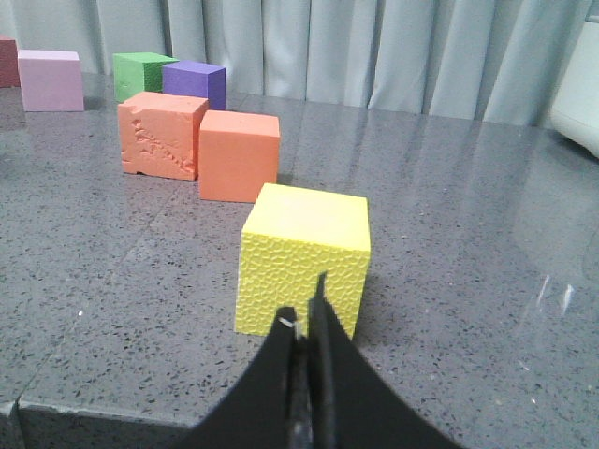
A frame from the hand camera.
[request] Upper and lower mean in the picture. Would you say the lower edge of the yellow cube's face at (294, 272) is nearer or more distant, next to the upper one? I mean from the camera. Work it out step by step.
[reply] Normal (right, down, forward): (-0.12, 0.45, -0.89)
Result: More distant
